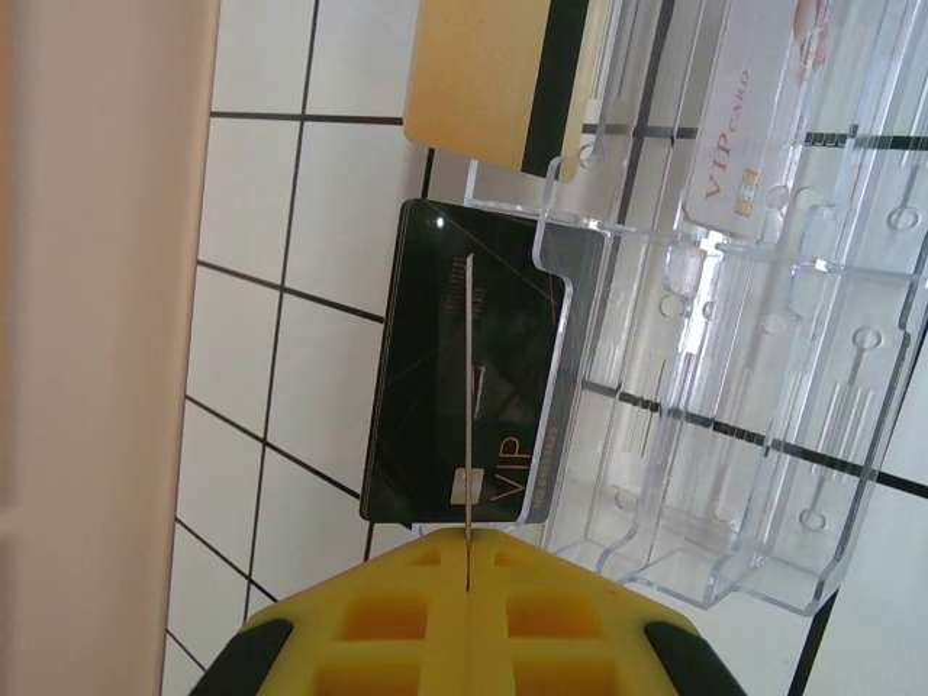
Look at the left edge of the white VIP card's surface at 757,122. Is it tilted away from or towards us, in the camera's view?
Away from us.
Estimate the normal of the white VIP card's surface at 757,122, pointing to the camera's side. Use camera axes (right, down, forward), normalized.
[-0.59, 0.05, -0.80]
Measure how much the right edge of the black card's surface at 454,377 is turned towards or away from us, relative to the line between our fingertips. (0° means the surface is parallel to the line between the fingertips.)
Away from us by 12 degrees.
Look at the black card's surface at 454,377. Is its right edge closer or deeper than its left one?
Deeper.
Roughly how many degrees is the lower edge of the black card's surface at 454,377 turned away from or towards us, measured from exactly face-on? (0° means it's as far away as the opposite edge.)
Away from us by 15 degrees.
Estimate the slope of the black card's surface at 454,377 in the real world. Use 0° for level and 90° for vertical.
48 degrees.
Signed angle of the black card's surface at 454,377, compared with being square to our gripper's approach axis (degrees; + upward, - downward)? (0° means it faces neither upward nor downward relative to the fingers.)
14
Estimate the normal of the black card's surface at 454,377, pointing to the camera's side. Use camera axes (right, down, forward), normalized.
[0.20, 0.21, -0.96]
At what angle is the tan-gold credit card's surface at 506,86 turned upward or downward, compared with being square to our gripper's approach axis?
Upward by 9 degrees.
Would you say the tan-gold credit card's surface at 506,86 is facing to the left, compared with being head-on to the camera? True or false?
False.
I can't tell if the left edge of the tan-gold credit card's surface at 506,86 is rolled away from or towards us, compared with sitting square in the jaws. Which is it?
Towards us.
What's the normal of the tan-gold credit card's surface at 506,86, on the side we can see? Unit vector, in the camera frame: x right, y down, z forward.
[0.57, 0.25, -0.79]
